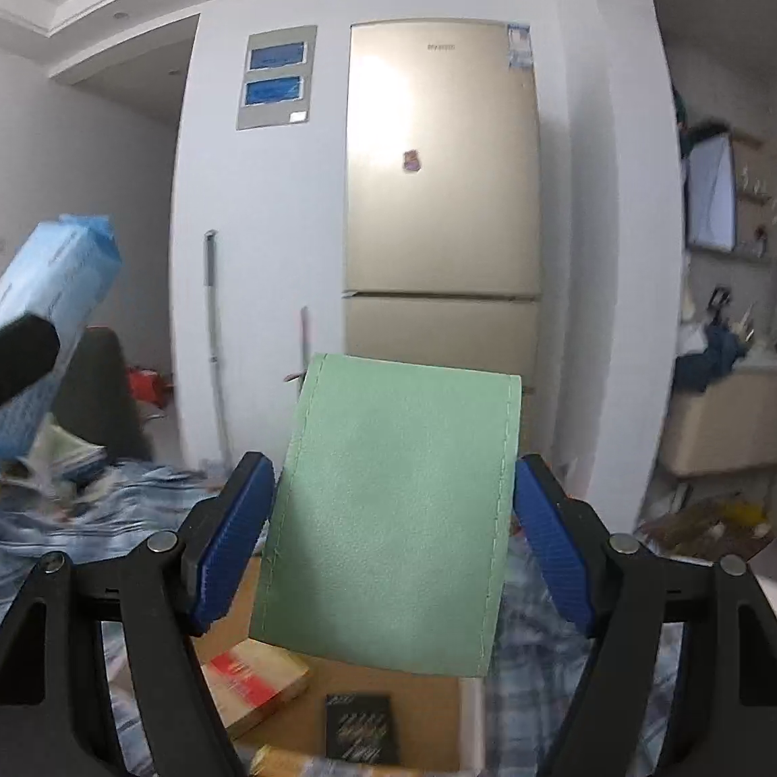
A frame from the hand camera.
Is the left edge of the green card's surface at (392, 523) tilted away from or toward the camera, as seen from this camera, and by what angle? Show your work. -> Normal (right, down, forward): x=-0.01, y=-0.41, z=-0.91
Result: 0°
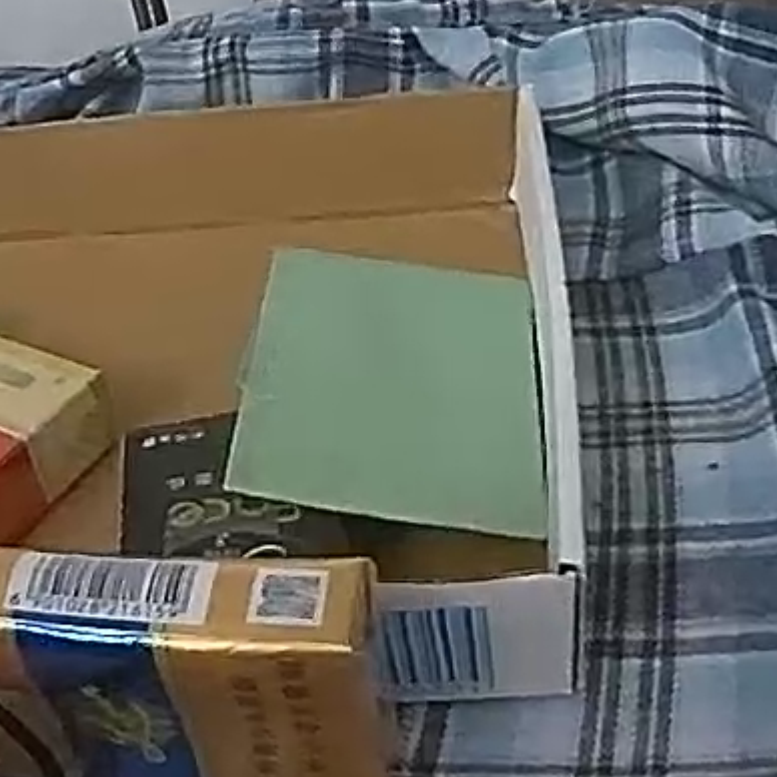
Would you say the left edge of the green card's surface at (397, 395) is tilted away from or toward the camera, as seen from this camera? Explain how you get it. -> Normal (right, down, forward): x=0.18, y=-0.73, z=-0.66
Result: Toward
